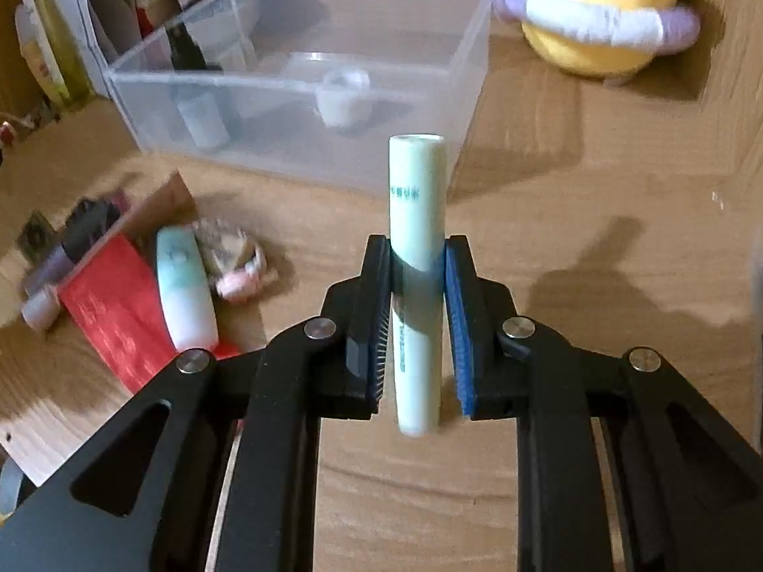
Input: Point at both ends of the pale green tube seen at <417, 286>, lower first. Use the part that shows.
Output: <419, 435> and <415, 134>
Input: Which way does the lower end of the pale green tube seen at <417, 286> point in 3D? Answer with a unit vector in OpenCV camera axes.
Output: x=0.04, y=0.85, z=0.53
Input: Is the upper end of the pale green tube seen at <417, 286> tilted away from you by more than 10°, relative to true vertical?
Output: Yep
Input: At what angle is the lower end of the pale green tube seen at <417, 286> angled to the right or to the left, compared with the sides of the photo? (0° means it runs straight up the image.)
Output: 1° right
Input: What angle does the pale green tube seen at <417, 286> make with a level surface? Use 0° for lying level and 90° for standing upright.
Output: 63°
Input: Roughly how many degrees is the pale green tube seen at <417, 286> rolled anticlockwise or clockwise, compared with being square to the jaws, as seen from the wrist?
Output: 1° anticlockwise
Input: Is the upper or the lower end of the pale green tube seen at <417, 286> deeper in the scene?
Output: Lower
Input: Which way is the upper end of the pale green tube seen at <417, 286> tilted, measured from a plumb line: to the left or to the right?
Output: Right
